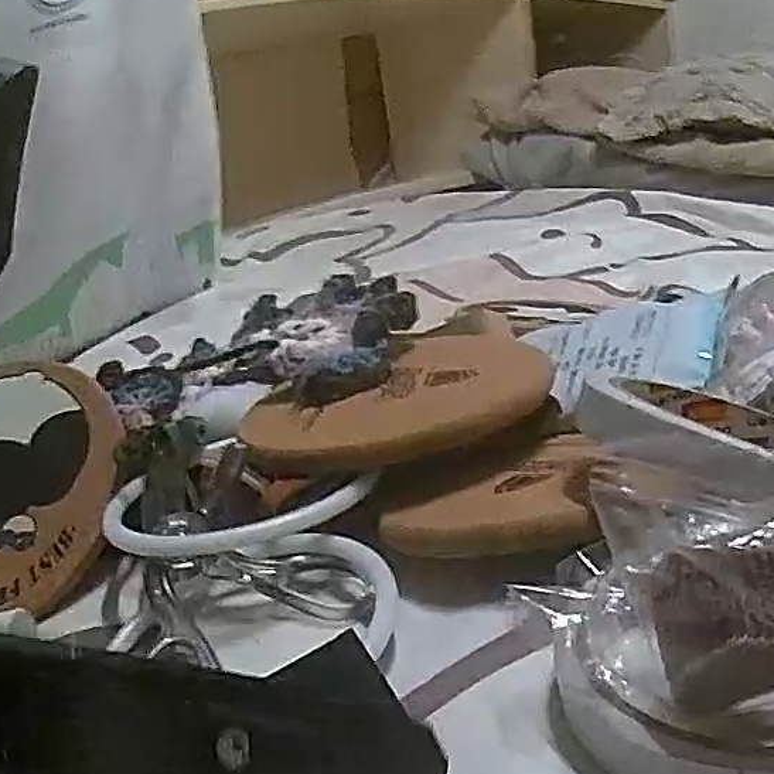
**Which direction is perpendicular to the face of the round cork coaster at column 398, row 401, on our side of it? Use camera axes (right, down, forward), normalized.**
(-0.20, -0.92, -0.33)

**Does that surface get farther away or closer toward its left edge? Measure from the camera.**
farther away

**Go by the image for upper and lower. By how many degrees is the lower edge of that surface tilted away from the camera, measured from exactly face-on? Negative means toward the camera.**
-70

